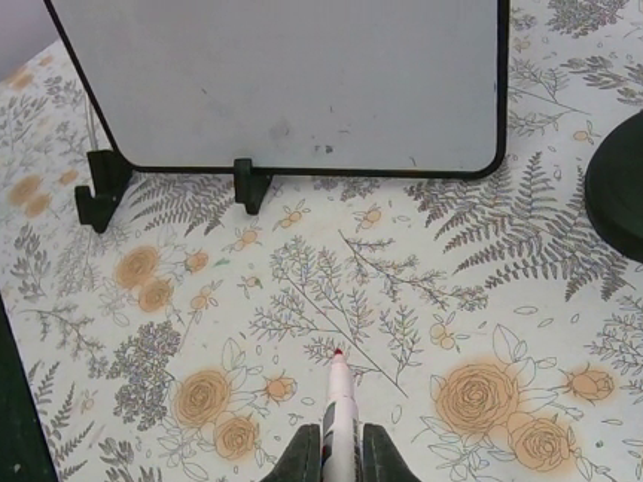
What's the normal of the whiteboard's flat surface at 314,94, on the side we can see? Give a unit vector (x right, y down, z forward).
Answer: (-0.35, 0.63, -0.69)
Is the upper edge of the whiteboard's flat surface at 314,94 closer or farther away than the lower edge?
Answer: Closer
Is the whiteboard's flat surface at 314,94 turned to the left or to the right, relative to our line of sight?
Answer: Left
